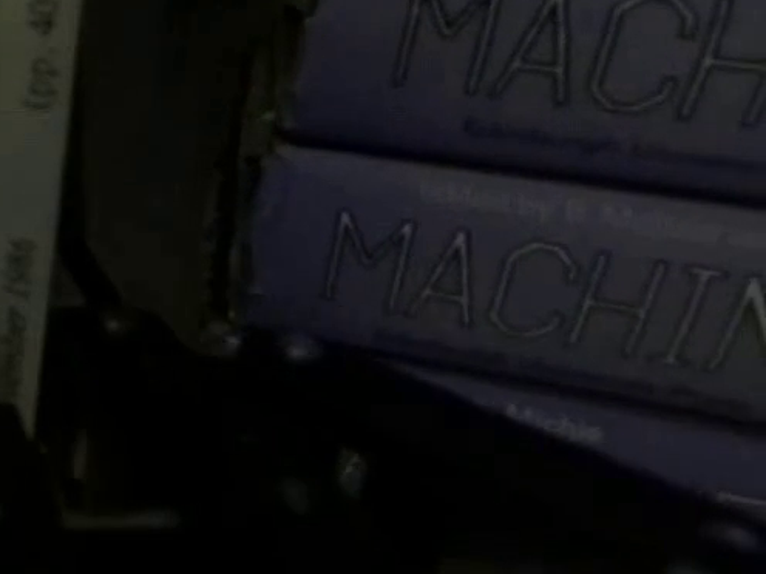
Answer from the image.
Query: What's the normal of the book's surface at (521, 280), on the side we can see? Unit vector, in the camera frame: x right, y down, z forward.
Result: x=0.03, y=0.50, z=-0.87
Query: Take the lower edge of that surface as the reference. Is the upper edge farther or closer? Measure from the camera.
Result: closer
